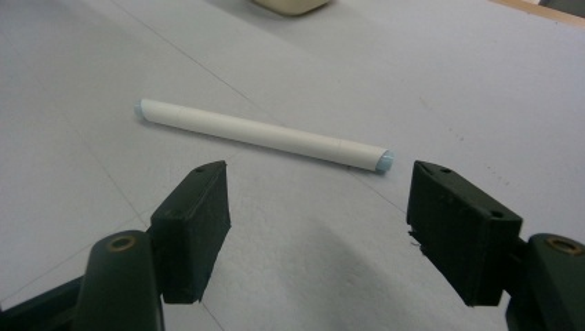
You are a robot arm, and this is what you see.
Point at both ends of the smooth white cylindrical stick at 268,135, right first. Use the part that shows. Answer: 392,162 and 135,106
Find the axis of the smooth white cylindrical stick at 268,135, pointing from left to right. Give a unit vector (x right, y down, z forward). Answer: x=0.97, y=0.22, z=-0.13
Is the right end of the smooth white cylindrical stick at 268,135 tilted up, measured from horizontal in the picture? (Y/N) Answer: N
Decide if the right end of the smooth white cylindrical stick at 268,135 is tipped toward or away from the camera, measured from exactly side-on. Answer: Toward the camera.
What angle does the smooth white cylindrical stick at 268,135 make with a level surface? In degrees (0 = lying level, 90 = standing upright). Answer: 0°.
